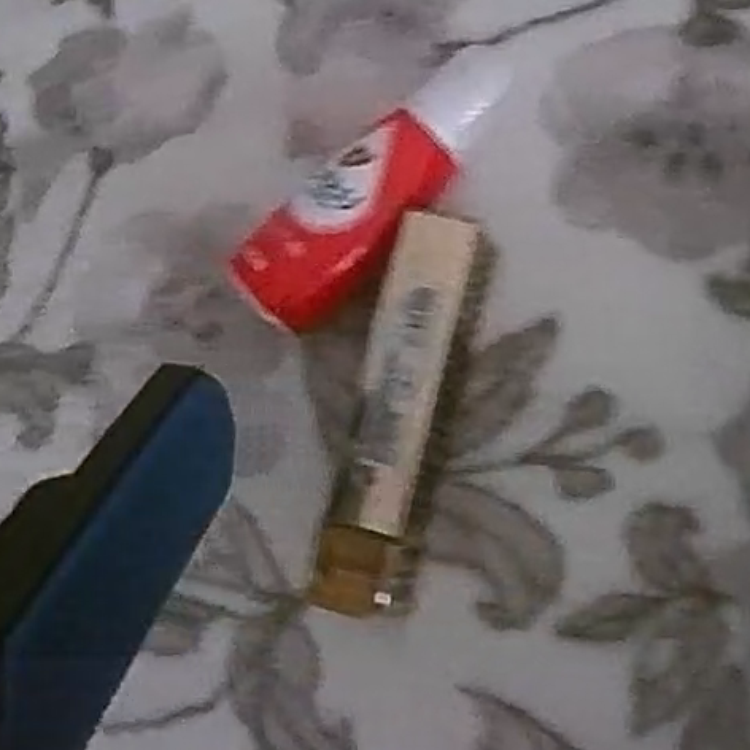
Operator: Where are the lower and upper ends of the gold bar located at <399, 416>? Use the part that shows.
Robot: <359, 617> and <445, 215>
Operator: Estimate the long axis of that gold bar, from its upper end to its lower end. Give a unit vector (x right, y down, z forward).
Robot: x=-0.23, y=0.97, z=-0.09
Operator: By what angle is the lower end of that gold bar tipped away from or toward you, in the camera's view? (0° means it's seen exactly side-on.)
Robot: 3 deg toward me.
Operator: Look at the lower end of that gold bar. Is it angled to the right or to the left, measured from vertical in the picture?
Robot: To the left.
